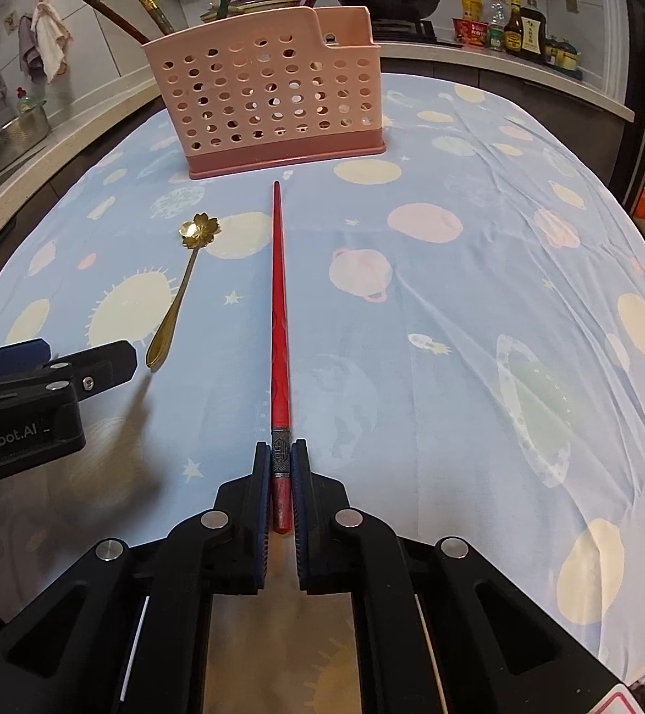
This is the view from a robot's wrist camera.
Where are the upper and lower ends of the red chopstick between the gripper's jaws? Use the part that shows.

<277, 182> and <282, 534>

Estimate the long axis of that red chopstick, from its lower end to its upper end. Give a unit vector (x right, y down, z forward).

[-0.08, -0.82, 0.57]

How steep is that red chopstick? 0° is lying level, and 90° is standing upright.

2°

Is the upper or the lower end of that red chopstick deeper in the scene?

upper

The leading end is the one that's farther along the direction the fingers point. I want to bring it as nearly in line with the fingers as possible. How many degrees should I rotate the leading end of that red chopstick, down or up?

turn it down by 42°

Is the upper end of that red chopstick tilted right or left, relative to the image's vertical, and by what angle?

left by 1°

